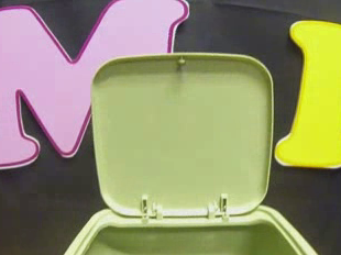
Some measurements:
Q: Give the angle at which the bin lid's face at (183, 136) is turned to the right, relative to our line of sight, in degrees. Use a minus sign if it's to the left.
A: 4
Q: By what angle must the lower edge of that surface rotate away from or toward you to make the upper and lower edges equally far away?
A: Turn it 7 deg toward me.
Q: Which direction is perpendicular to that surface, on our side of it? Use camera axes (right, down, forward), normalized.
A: x=0.03, y=0.10, z=-0.99
